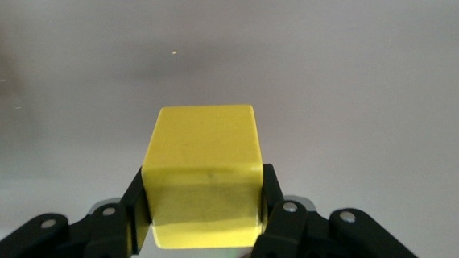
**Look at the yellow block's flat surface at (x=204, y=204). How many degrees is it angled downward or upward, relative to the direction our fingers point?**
Down by 16°

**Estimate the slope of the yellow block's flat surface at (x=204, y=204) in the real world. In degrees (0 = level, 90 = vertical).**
6°

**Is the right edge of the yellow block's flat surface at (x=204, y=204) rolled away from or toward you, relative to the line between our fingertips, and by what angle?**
Toward by 1°

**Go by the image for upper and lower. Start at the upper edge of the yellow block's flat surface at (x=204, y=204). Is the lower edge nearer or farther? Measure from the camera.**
Farther

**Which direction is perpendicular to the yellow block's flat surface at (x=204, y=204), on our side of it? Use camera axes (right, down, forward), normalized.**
x=0.01, y=0.56, z=-0.83

